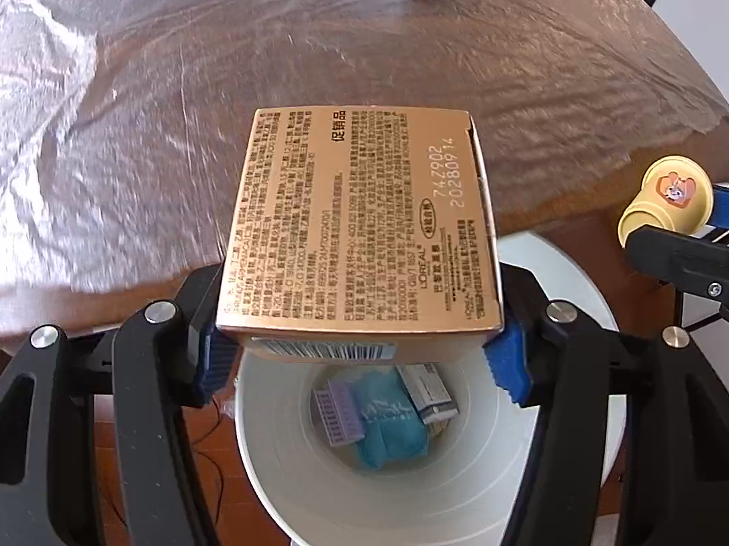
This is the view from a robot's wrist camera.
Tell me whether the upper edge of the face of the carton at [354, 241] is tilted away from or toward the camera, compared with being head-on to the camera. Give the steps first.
Normal (right, down, forward): (-0.02, -0.32, -0.95)
Result: Away
